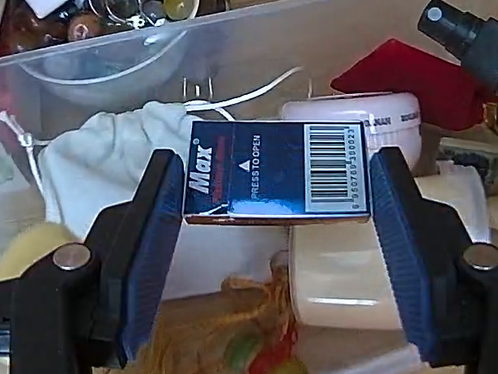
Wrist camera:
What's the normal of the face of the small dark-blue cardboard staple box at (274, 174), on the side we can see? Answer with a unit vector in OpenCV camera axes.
x=-0.03, y=-0.41, z=-0.91
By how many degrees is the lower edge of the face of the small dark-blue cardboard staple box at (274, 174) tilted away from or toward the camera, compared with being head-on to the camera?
toward by 25°
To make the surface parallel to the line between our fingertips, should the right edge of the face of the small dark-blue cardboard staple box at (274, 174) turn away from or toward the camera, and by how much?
0°
